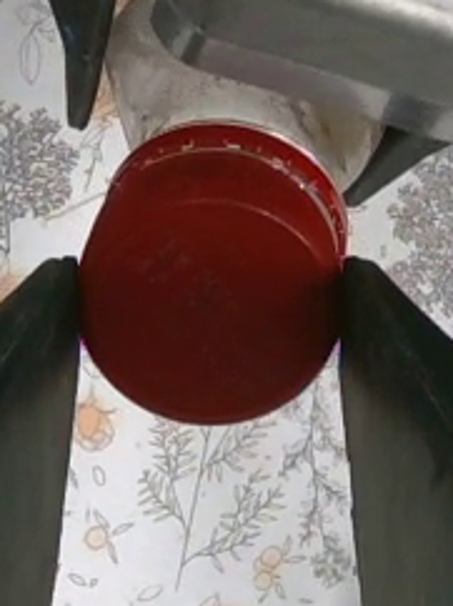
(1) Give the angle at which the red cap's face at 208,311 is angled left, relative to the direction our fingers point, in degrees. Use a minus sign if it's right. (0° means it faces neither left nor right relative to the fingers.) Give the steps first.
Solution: Normal (right, down, forward): x=-0.01, y=0.45, z=-0.89
Fingers: x=0.00, y=-0.85, z=0.52
Result: 1
